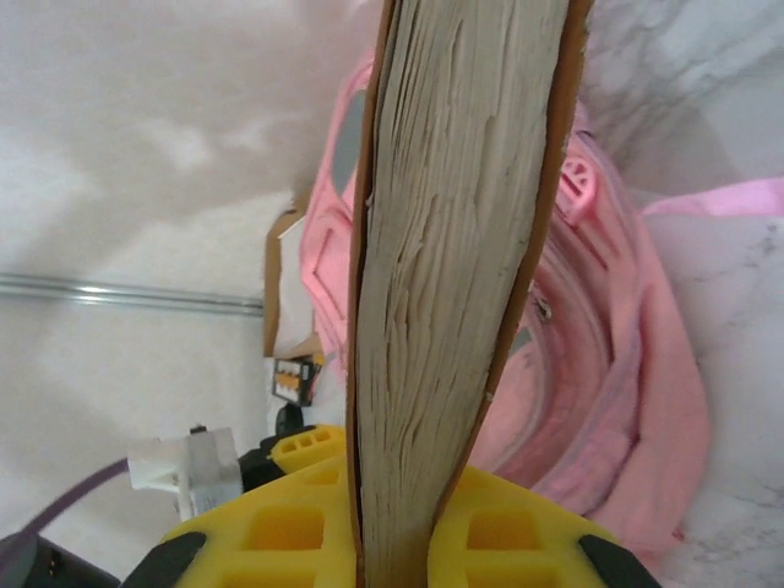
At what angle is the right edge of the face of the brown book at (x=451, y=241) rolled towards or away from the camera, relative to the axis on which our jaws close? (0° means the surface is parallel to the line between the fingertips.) away from the camera by 1°
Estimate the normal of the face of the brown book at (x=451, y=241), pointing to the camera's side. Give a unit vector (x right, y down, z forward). [0.01, 0.21, -0.98]
